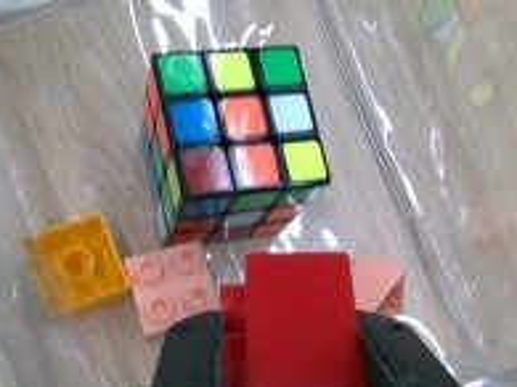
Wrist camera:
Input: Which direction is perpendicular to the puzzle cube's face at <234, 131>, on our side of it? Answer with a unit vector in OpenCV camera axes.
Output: x=0.25, y=-0.34, z=-0.90
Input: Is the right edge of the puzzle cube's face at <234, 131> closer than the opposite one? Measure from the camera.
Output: no
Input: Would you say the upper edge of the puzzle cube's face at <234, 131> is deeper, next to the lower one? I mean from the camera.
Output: yes
